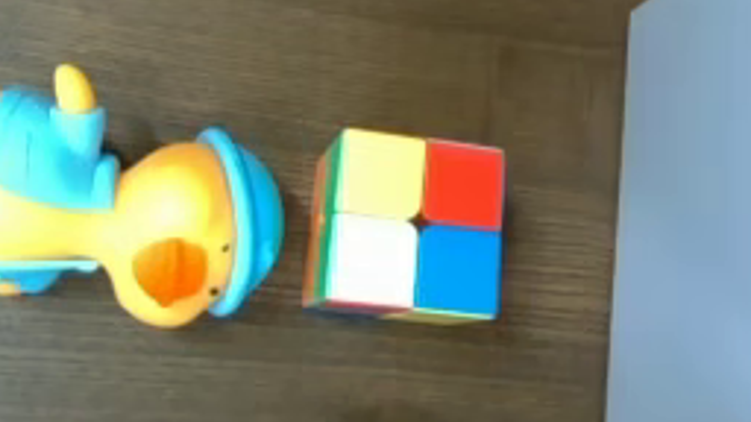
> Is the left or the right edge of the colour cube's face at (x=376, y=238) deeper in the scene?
right
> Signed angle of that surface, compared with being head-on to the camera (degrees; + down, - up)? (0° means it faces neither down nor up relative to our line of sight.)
-7
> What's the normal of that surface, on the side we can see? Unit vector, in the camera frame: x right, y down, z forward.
(0.20, -0.14, -0.97)
